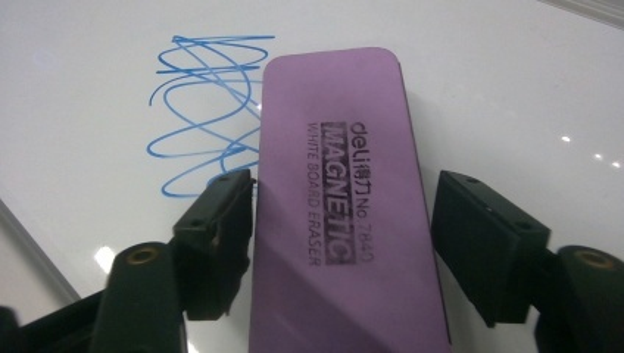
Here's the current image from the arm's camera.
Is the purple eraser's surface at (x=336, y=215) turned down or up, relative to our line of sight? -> Up.
